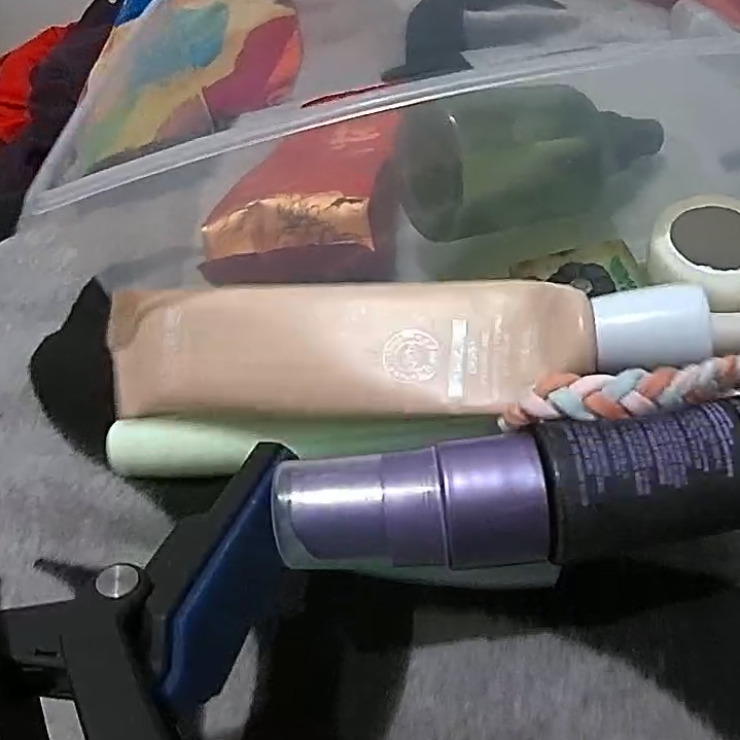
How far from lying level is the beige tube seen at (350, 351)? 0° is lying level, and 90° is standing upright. 5°
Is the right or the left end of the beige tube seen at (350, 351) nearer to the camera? The right end
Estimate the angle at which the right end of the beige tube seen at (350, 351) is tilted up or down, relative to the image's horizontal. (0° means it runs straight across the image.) Up by 2°
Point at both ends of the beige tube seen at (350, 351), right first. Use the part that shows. (595, 337) and (109, 357)
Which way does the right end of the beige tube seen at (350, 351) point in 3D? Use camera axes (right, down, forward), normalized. x=0.93, y=-0.04, z=-0.35
